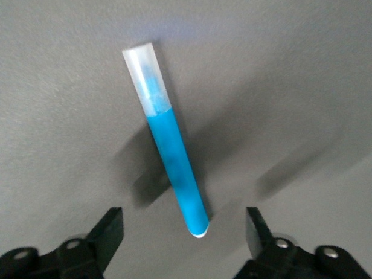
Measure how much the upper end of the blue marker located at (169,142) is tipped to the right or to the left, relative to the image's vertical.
19 deg left
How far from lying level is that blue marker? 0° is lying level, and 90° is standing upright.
3 deg
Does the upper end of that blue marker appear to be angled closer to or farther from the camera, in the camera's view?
closer
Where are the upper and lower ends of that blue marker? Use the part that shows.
(137,46) and (201,237)
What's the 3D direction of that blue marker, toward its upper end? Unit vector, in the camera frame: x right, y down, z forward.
(-0.27, -0.88, -0.40)
